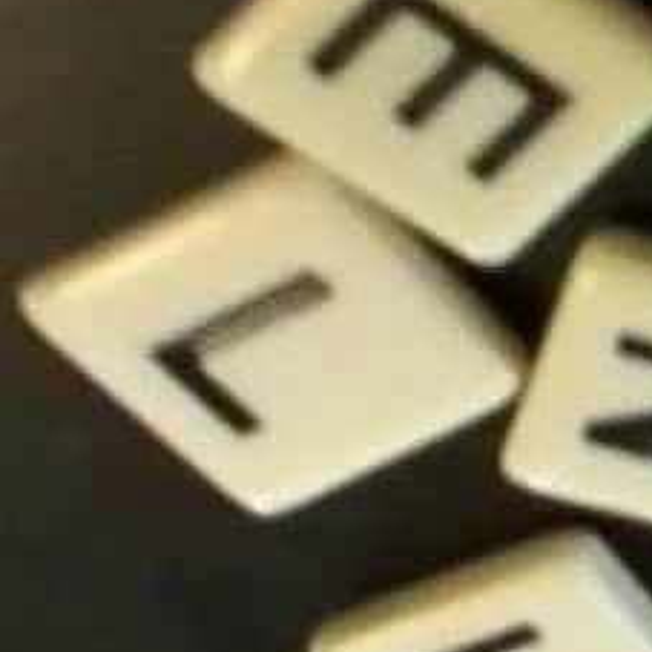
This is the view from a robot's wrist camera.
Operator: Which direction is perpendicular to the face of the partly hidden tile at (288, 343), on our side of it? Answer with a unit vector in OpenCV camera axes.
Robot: x=-0.31, y=0.47, z=-0.83
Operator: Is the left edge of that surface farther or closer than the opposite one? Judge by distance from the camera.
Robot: farther
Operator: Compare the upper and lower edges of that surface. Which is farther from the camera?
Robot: the lower edge
